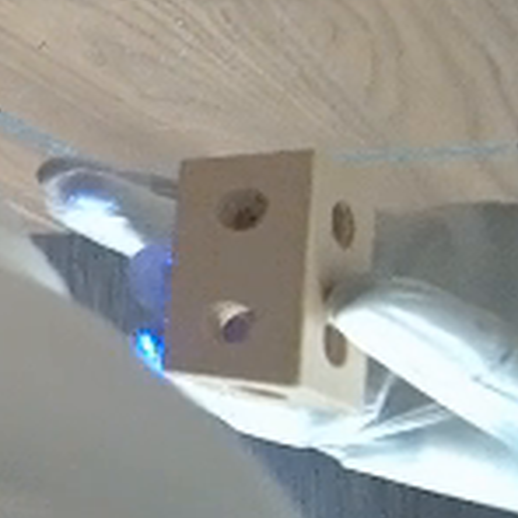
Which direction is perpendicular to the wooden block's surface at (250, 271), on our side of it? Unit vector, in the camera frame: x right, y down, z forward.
[-0.23, -0.15, -0.96]

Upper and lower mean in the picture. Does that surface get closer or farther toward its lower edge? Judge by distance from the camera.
closer

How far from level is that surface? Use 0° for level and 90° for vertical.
90 degrees

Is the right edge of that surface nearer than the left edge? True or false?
true

